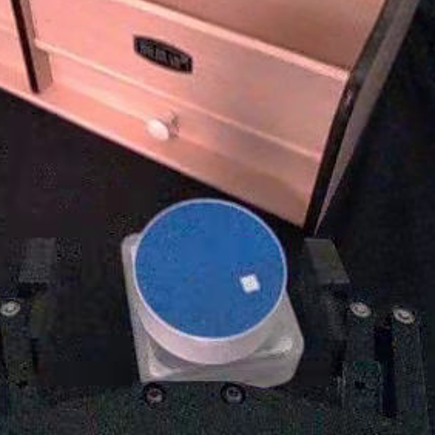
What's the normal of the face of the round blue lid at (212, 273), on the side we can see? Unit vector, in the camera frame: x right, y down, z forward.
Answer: [0.07, -0.55, -0.83]
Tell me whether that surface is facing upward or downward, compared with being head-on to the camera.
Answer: up
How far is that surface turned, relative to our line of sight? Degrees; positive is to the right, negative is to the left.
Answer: 4
